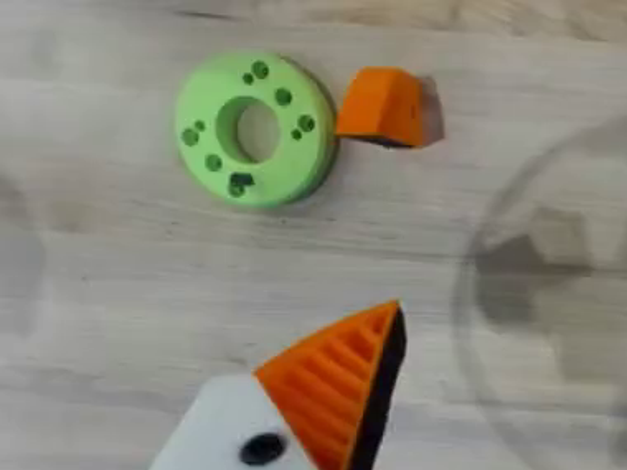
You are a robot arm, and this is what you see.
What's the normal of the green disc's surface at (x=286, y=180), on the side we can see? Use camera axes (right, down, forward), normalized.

(-0.39, 0.09, -0.92)

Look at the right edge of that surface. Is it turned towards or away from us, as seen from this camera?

Towards us.

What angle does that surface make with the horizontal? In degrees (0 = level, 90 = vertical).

1 deg.

